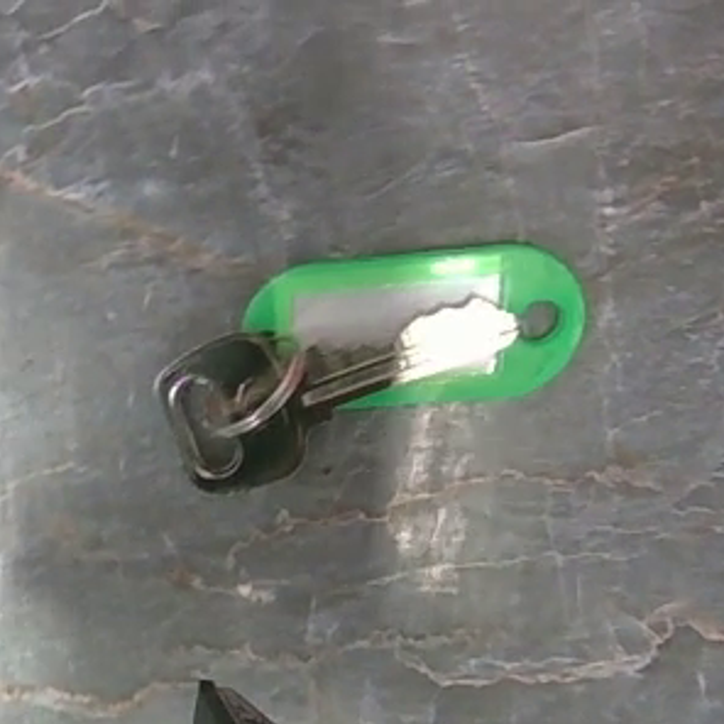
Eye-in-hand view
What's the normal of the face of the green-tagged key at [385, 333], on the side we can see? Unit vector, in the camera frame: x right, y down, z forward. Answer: x=0.07, y=0.10, z=-0.99
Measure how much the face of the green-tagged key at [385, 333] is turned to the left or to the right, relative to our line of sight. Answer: To the right by 5 deg
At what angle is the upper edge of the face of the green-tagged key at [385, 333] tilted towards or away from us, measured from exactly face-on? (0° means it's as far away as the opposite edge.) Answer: Towards us by 4 deg
